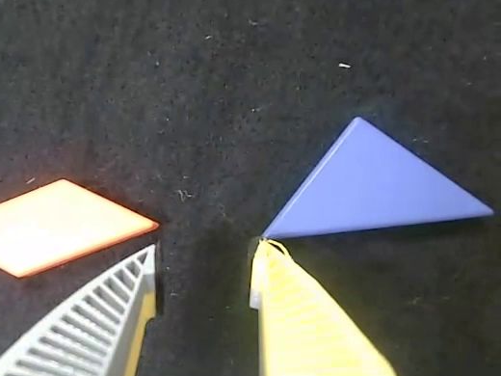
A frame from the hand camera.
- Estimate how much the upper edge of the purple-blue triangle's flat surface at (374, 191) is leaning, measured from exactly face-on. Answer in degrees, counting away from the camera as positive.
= 6
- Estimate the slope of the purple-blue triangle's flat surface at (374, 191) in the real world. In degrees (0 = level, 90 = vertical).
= 2°
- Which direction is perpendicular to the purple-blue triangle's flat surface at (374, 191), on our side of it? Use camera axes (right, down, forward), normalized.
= [0.02, -0.11, -0.99]
